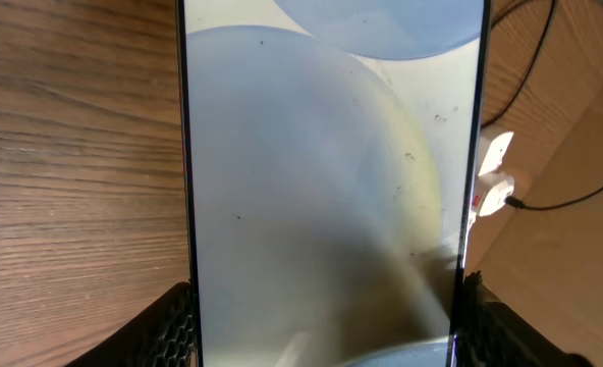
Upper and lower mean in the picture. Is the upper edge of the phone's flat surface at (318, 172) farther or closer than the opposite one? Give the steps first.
Normal (right, down, forward): x=0.02, y=0.26, z=-0.96
Result: Closer

